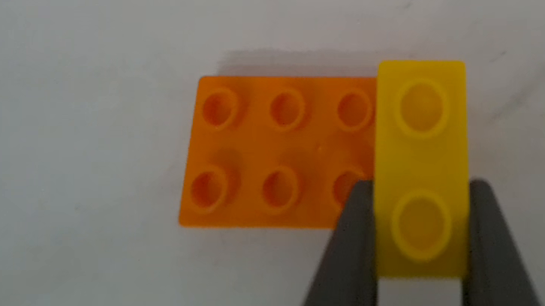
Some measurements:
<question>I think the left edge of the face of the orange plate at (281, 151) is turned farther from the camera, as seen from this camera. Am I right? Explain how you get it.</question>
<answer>Normal (right, down, forward): [-0.27, 0.10, -0.96]
Result: Yep.</answer>
